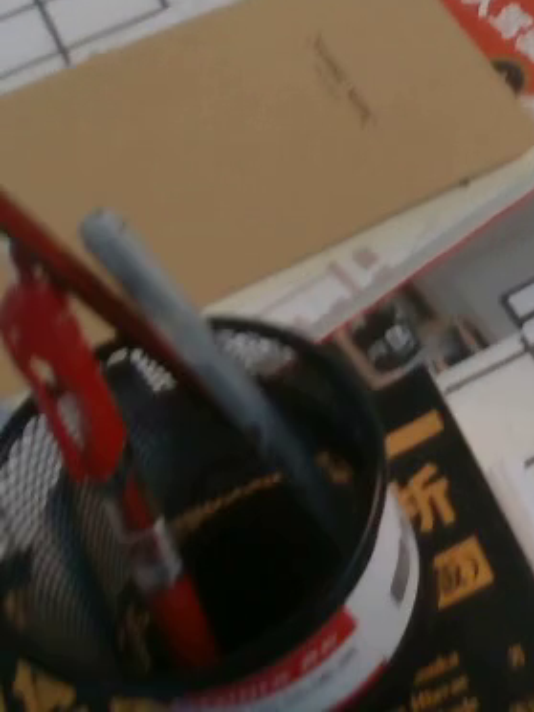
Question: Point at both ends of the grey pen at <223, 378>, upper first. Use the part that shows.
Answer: <88, 216> and <351, 534>

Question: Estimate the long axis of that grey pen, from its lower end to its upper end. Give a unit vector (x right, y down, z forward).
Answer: (-0.52, -0.70, -0.50)

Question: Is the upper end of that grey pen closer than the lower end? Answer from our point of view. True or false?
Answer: True

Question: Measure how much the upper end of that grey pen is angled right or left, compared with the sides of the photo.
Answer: Left by 40°

